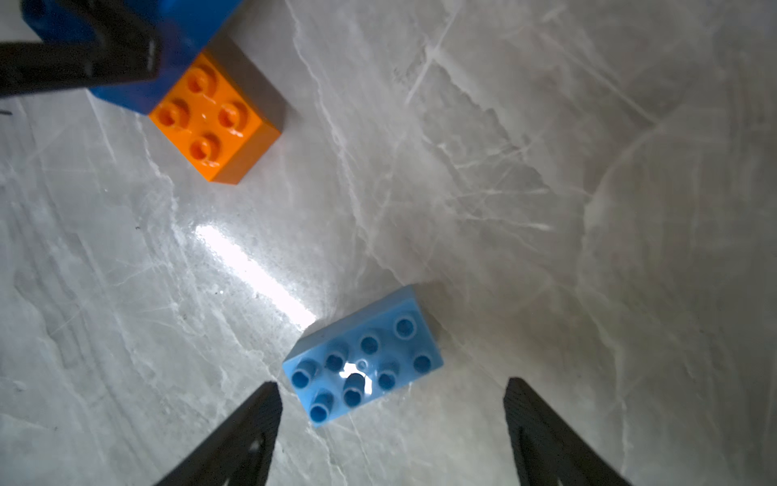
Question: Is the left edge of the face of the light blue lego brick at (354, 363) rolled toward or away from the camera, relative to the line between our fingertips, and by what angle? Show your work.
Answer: Normal (right, down, forward): [-0.06, 0.04, -1.00]
Line between the fingertips: [1.00, 0.01, 0.00]
Result: Away from the camera by 4°.

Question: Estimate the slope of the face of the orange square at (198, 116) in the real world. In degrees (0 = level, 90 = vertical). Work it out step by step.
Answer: Normal (right, down, forward): [0.06, 0.22, -0.97]
Up: [-0.01, 0.13, -0.99]
Result: 7°.

